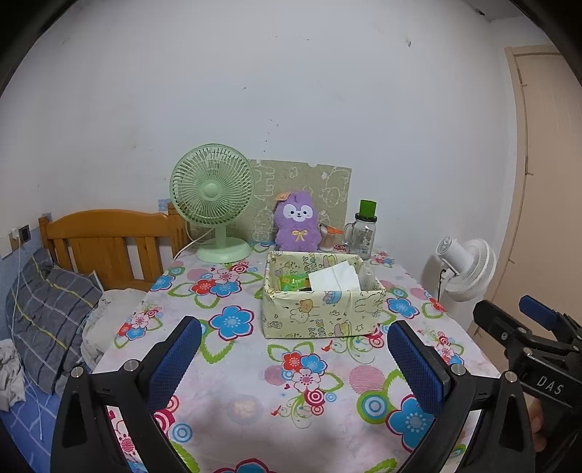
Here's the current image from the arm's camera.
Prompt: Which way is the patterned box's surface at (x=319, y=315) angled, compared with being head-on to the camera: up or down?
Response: down

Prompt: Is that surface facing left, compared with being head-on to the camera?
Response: no

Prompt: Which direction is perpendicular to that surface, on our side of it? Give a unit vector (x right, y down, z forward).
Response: (0.10, 0.34, -0.93)

